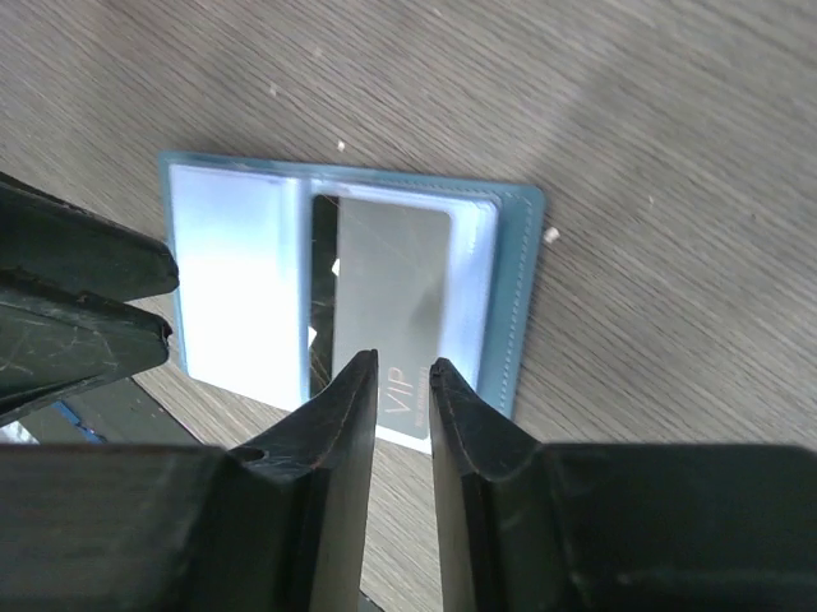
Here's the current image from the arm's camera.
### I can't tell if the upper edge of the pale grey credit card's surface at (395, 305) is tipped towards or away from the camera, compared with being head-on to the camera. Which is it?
towards

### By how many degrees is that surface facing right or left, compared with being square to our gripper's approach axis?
left by 26°

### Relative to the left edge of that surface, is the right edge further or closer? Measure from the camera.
closer

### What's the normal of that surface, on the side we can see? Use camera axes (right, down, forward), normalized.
(-0.39, 0.29, -0.88)

